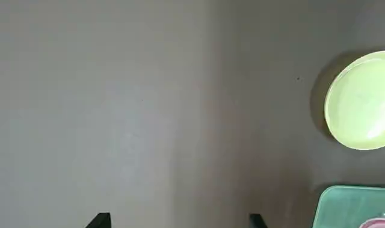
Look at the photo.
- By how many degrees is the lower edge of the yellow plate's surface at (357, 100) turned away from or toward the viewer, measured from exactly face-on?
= 10 degrees away from the viewer
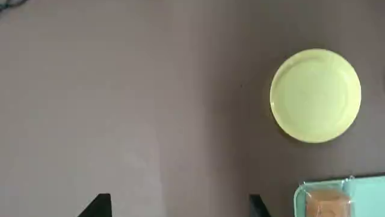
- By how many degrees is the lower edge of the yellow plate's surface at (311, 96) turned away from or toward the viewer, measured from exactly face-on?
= 3 degrees toward the viewer
